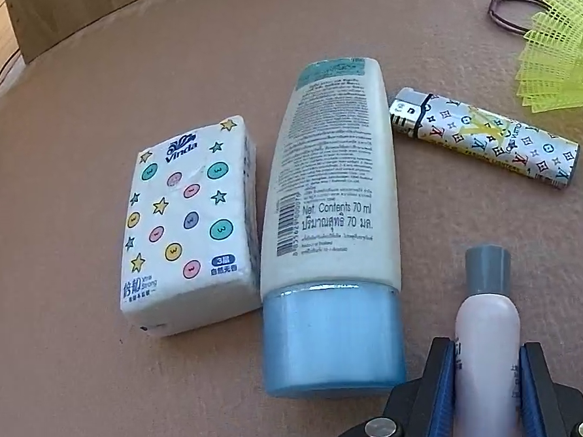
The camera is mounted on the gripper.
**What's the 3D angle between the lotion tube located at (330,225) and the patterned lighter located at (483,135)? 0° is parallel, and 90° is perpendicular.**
60 degrees

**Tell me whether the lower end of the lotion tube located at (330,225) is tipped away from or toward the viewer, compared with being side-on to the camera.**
Toward

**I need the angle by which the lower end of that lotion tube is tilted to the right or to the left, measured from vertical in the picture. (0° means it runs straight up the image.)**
Left by 1 degree

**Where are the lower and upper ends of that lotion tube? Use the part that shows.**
(337,394) and (341,56)

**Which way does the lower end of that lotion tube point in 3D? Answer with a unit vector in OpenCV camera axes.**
[-0.06, 0.85, -0.52]

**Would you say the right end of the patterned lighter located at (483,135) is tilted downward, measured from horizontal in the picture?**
Yes

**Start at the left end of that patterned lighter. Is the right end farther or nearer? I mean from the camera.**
Nearer

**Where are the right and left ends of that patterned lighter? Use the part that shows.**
(575,169) and (390,106)

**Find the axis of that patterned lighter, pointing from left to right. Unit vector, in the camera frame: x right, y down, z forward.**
[0.80, 0.33, -0.50]

